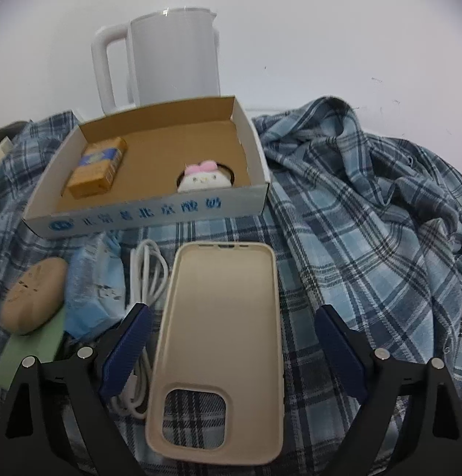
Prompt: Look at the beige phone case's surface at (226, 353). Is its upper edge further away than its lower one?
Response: Yep

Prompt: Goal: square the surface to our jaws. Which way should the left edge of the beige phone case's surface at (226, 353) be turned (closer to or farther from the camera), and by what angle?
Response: Turn it closer to the camera by 3°

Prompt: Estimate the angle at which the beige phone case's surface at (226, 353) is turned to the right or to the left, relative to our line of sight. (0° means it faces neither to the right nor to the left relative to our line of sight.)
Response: To the left by 4°

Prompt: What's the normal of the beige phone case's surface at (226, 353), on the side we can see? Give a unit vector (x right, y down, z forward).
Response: x=-0.04, y=-0.62, z=-0.78

